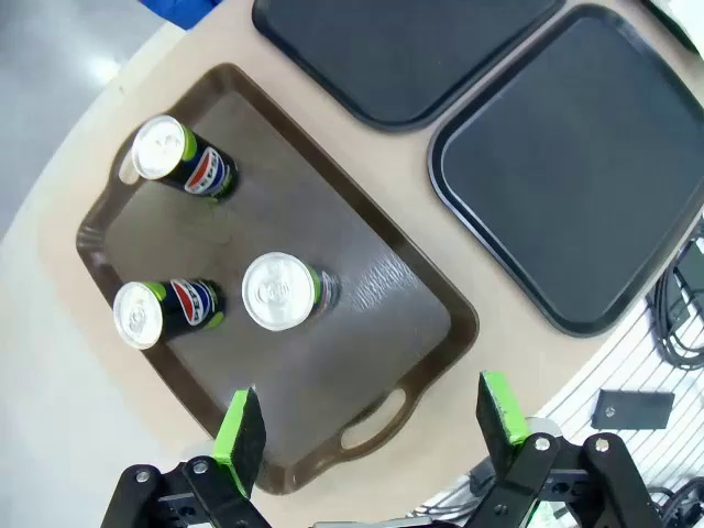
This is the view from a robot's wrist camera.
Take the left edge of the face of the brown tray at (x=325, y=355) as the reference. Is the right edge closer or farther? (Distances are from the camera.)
Closer
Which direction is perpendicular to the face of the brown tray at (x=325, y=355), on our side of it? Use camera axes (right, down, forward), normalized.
(-0.12, 0.00, -0.99)
